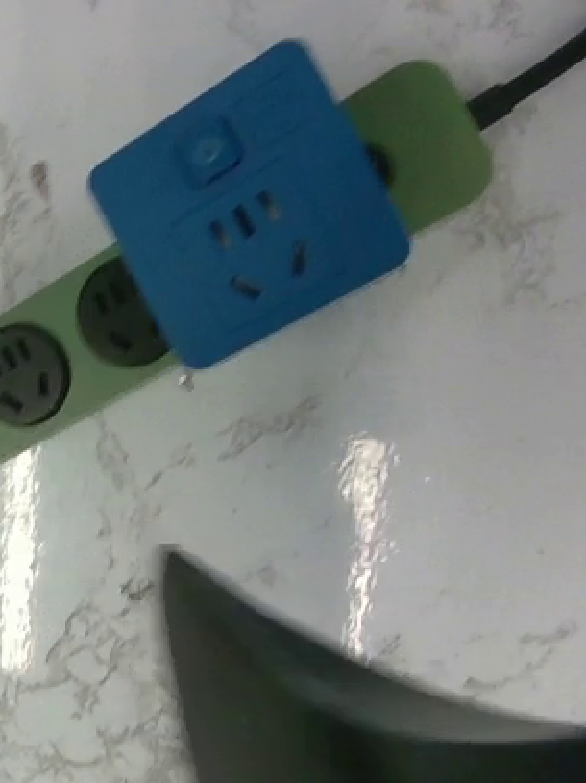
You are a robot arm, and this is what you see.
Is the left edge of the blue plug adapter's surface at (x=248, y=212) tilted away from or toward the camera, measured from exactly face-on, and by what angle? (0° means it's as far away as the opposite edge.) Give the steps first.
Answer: Normal (right, down, forward): (-0.03, 0.11, -0.99)
Result: 5° away
